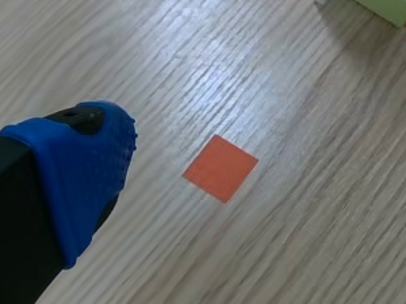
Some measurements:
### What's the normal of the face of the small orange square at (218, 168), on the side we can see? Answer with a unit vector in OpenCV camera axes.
[-0.18, -0.30, -0.94]

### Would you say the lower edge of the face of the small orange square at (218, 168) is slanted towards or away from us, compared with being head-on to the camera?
towards us

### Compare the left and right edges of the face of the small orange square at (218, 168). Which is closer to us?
the right edge

